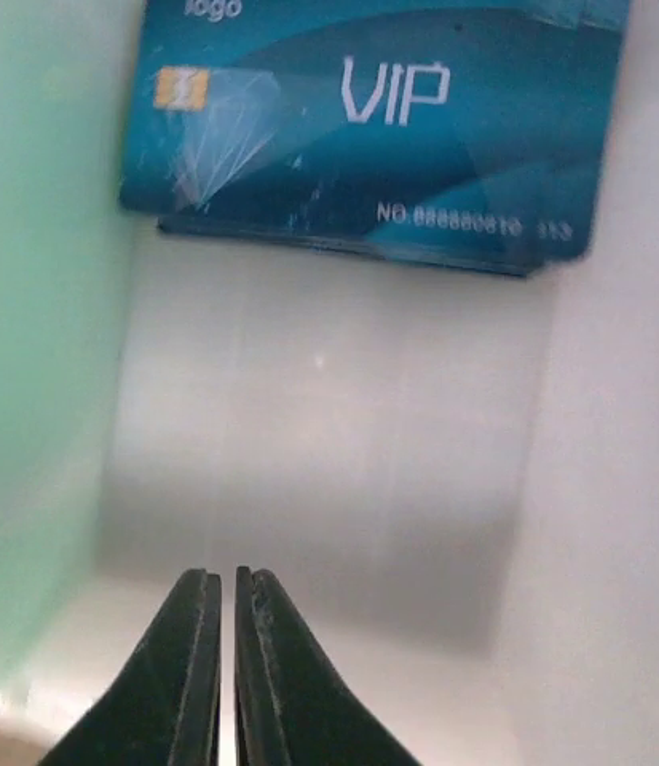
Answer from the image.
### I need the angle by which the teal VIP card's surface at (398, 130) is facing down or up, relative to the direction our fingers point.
Up by 21 deg.

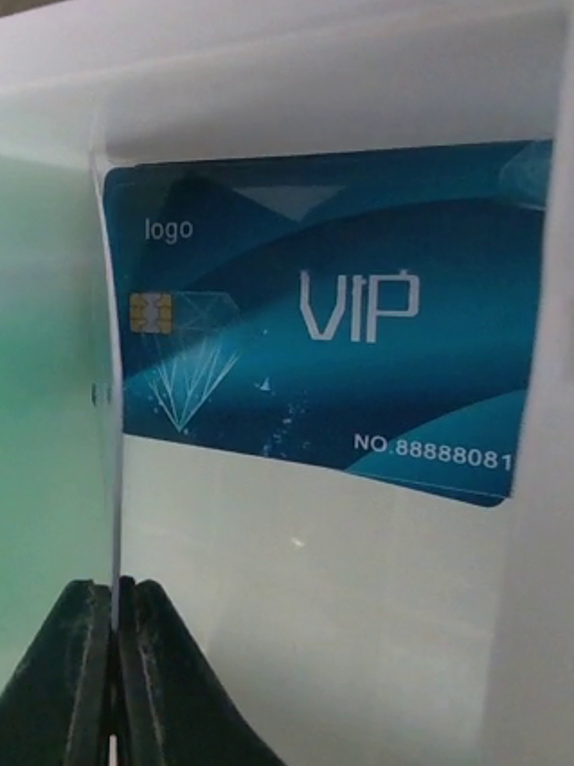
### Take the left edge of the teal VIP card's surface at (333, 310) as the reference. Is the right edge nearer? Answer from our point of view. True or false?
True.

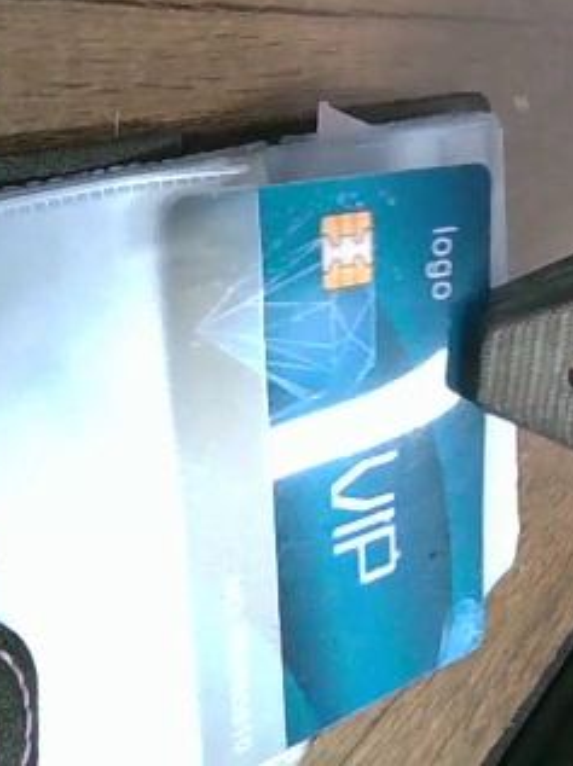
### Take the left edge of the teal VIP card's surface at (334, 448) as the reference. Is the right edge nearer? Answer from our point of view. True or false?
False.

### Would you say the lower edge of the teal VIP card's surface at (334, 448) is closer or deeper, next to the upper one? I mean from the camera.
Deeper.

